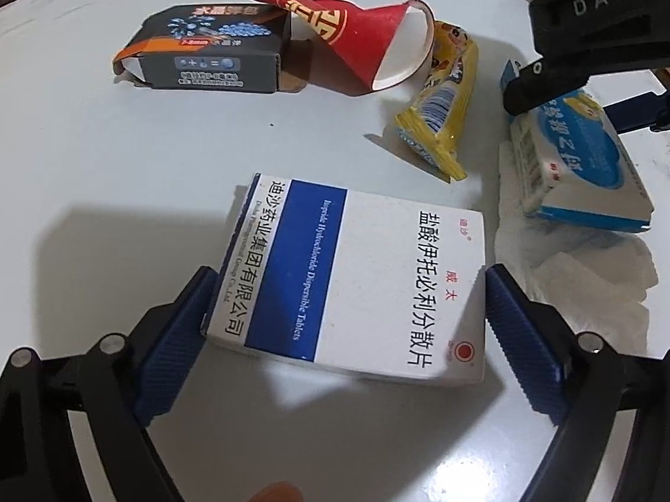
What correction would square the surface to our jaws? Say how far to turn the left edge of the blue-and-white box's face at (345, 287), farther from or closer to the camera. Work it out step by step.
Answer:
Normal (right, down, forward): [0.06, -0.44, -0.90]
Line between the fingertips: [1.00, 0.01, -0.03]
Result: Turn it 5 degrees farther from the camera
